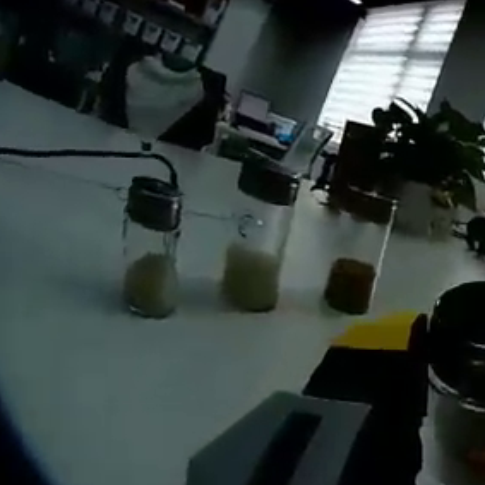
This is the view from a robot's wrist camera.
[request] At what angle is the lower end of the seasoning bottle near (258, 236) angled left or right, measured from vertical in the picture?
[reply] 10 degrees left
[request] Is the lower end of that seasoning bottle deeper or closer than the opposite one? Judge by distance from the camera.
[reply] deeper
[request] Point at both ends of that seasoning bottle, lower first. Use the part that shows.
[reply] (248, 311) and (274, 162)
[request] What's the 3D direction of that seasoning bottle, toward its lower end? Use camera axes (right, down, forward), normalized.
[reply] (-0.19, 0.92, 0.34)
